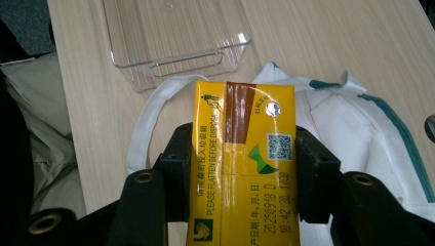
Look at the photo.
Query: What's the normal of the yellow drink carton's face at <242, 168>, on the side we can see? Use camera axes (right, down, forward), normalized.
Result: x=0.01, y=-0.25, z=-0.97
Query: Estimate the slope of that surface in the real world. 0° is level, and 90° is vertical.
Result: 6°.
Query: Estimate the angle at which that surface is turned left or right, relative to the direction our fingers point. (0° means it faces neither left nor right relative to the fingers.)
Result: 0°.
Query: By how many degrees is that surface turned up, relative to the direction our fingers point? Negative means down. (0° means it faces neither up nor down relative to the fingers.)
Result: 32
